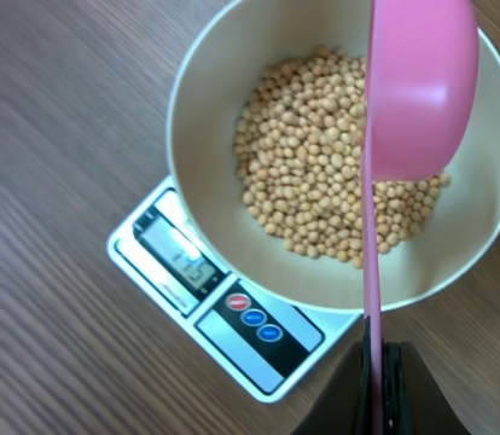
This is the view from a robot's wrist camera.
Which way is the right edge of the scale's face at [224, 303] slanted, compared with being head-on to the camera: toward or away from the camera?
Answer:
Toward
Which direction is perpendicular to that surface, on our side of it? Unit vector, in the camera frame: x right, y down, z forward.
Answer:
x=-0.31, y=-0.01, z=-0.95
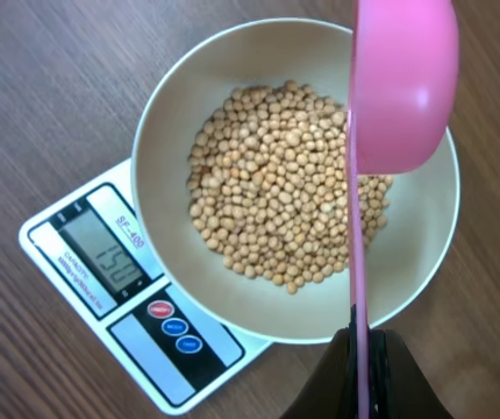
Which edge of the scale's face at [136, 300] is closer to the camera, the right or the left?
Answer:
Right
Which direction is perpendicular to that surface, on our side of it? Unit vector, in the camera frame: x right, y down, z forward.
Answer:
x=-0.08, y=-0.03, z=-1.00
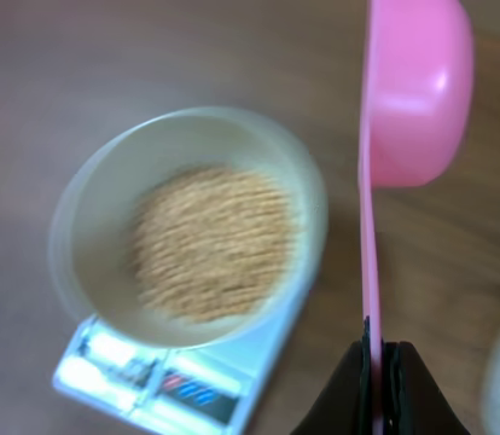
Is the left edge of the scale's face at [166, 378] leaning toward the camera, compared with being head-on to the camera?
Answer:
Nope
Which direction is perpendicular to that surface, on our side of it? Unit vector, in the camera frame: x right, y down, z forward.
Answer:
x=-0.31, y=-0.20, z=-0.93
